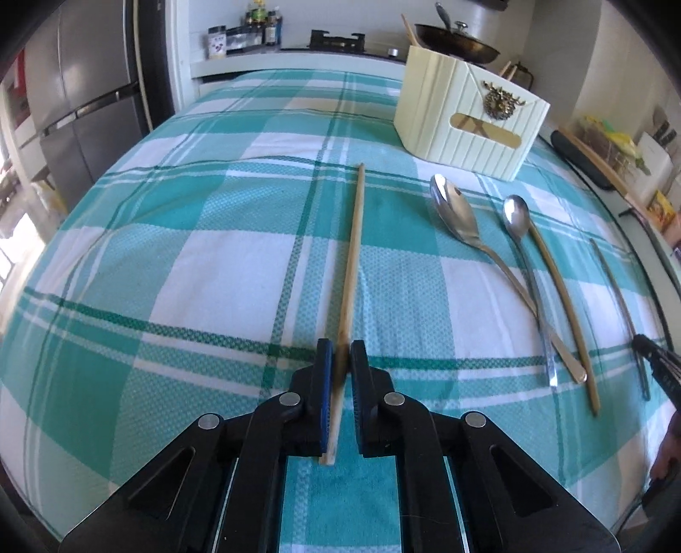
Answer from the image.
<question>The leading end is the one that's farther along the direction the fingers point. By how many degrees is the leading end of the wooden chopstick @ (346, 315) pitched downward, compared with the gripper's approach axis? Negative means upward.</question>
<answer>-39</answer>
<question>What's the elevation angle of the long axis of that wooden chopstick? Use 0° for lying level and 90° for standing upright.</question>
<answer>0 degrees.</answer>
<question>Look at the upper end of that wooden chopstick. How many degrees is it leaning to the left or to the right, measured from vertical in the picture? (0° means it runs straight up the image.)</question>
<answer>Right by 6 degrees.</answer>
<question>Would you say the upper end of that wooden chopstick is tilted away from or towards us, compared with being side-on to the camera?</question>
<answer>Away.</answer>
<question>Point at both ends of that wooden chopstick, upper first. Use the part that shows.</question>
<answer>(362, 163) and (328, 465)</answer>
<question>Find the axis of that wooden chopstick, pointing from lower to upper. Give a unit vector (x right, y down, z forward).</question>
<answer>[0.11, -0.79, 0.60]</answer>
